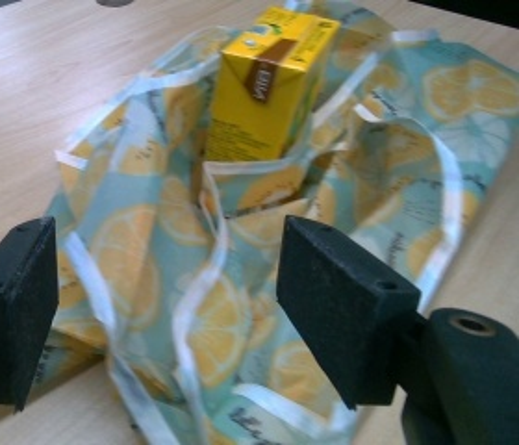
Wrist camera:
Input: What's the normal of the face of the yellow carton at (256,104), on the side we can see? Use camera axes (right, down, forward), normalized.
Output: [-0.32, 0.62, -0.72]
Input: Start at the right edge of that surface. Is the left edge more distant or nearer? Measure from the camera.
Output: more distant
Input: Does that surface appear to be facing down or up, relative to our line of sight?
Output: down
